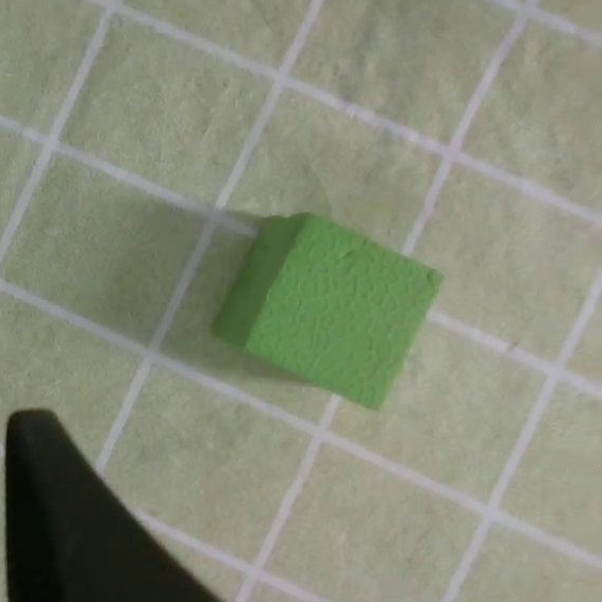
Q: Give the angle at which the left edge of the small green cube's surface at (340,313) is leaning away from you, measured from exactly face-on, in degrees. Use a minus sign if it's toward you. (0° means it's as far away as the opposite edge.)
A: -19
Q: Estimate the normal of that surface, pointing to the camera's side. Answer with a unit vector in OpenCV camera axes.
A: x=0.29, y=0.04, z=-0.96
